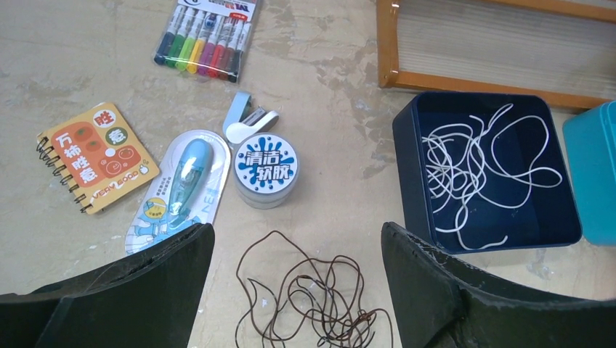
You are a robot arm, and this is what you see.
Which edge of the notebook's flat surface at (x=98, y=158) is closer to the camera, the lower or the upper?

The lower edge.

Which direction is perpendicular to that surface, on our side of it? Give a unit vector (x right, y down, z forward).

x=0.17, y=-0.29, z=-0.94

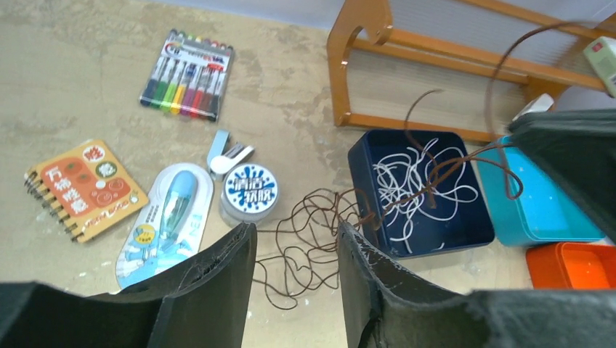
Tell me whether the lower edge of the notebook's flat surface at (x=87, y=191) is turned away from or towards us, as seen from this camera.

Towards us.

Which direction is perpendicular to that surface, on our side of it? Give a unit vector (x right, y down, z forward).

x=0.32, y=-0.41, z=-0.85

